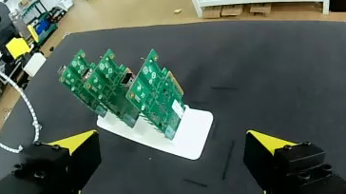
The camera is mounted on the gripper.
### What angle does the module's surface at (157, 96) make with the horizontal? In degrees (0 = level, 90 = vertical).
89°

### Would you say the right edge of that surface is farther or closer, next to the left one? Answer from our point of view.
farther

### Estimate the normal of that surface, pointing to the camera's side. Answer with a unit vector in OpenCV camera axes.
(0.85, 0.14, -0.51)

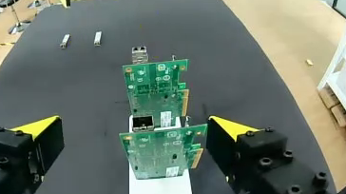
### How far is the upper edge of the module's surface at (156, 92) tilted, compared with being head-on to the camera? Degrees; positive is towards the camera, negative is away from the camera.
49

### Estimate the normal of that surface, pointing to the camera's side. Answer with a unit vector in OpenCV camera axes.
(0.17, 0.76, -0.63)

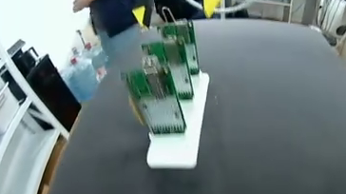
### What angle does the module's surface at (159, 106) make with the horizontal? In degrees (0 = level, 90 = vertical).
89°

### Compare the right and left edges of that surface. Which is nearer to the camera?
right

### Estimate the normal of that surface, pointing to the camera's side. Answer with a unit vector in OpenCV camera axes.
(-0.13, 0.67, -0.73)

